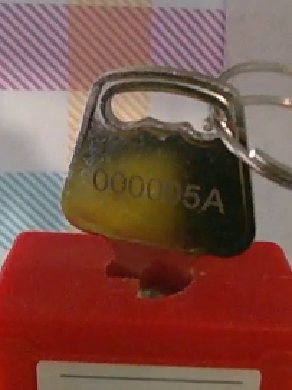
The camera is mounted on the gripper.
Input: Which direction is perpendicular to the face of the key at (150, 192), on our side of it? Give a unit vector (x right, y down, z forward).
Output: x=0.00, y=0.02, z=-1.00
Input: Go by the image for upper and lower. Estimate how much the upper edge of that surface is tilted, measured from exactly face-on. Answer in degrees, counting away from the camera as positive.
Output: -1
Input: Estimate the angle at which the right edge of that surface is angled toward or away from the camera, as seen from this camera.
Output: 0°
